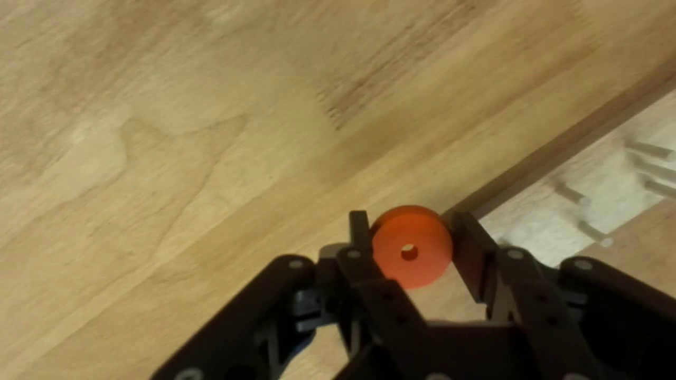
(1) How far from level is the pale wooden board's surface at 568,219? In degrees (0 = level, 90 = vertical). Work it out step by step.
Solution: Normal (right, down, forward): [0.03, 0.37, -0.93]
Up: [0.05, 0.31, -0.95]
Result: 3°
